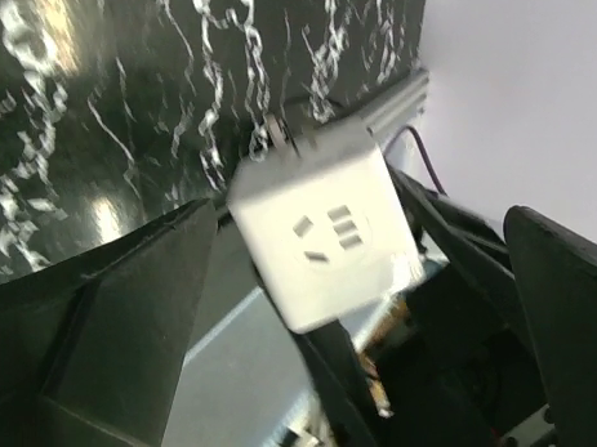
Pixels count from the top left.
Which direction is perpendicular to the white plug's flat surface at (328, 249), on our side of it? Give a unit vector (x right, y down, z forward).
x=0.03, y=0.39, z=-0.92

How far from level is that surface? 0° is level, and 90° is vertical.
54 degrees.

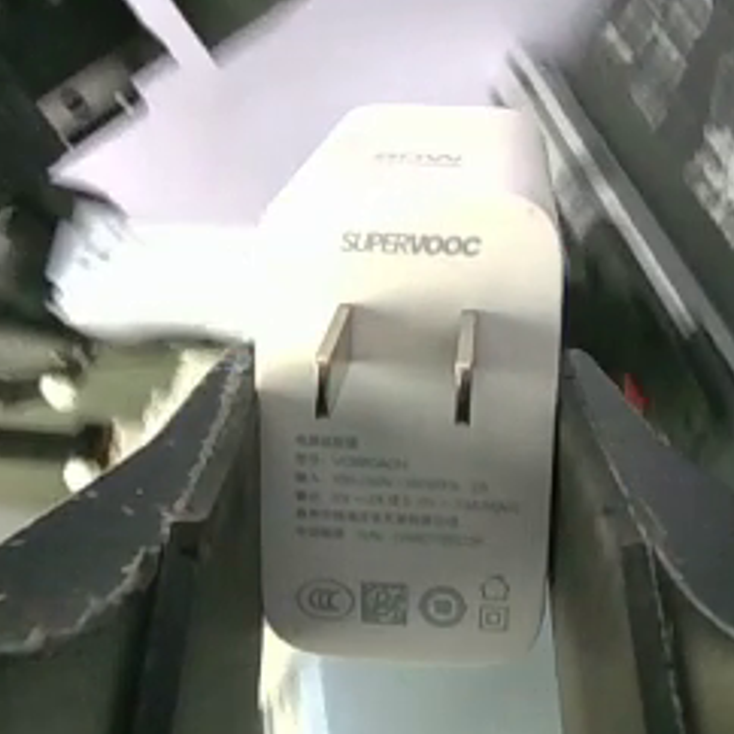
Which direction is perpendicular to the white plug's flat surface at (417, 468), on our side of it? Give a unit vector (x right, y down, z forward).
x=-0.08, y=0.35, z=-0.93

